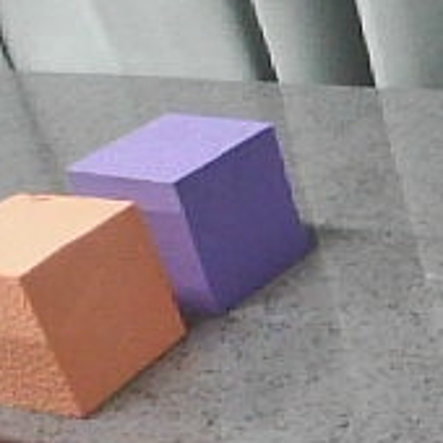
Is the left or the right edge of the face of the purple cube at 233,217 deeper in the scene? the right edge
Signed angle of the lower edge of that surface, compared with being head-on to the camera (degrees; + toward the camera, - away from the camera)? -8
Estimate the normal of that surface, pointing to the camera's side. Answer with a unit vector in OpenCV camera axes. (0.71, 0.09, -0.70)
